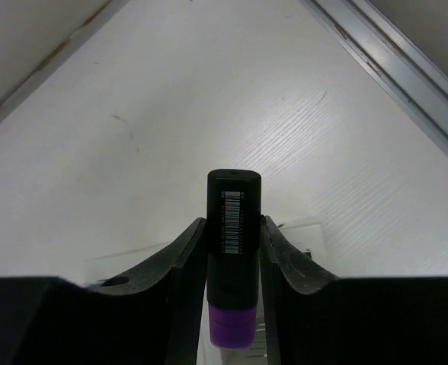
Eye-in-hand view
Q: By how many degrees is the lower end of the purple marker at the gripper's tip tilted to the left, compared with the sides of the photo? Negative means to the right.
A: -1
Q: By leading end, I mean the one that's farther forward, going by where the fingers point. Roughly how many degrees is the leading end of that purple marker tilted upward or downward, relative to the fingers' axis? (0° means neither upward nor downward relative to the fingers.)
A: Up by 56 degrees.
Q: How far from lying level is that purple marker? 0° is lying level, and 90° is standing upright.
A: 20 degrees.
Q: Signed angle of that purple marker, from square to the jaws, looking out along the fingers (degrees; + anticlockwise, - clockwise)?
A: 0
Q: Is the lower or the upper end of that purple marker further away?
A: Lower.
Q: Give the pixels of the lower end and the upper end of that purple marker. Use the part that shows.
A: (235, 349) and (231, 169)
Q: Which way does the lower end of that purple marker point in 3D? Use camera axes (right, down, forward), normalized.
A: x=0.03, y=0.96, z=0.27
